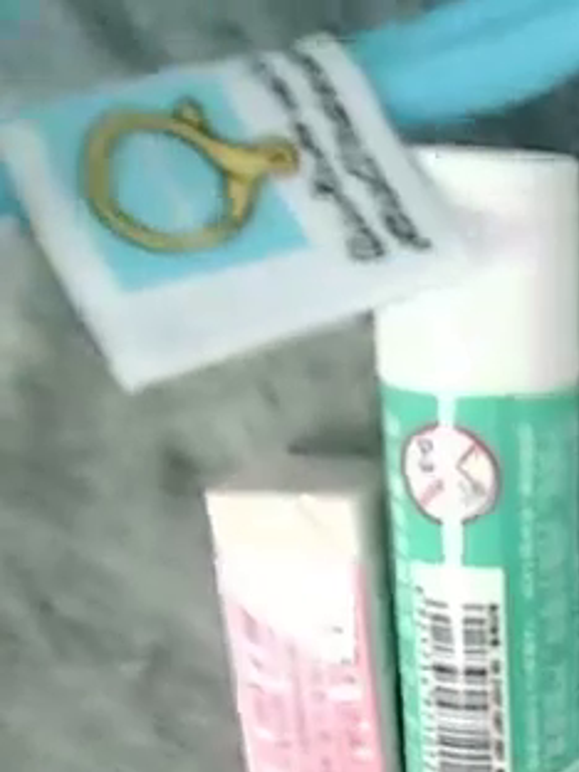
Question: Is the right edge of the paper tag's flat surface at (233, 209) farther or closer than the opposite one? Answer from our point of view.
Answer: farther

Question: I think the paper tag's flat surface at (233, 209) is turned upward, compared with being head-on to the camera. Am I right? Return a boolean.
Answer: true

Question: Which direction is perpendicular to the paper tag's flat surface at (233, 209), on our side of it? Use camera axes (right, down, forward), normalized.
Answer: [0.16, -0.34, -0.93]

